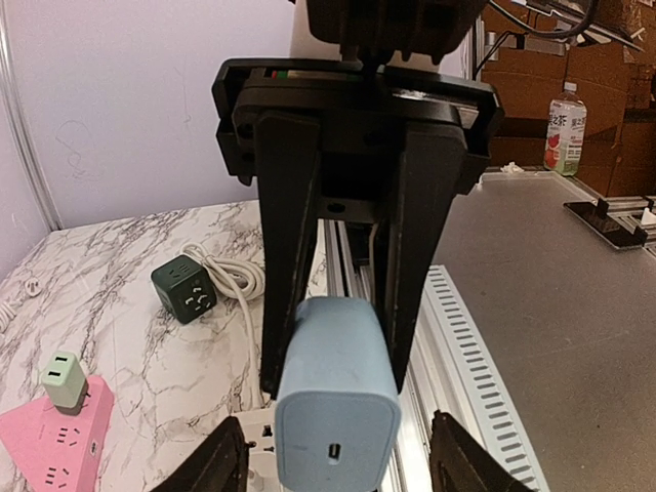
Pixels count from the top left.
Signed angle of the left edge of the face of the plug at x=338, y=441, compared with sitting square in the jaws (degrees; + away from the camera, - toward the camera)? 0
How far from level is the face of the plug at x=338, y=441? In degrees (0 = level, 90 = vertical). 74 degrees
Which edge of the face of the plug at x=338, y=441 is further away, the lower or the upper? The lower edge
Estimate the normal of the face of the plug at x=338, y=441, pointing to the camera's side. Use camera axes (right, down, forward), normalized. (-0.02, 0.27, -0.96)
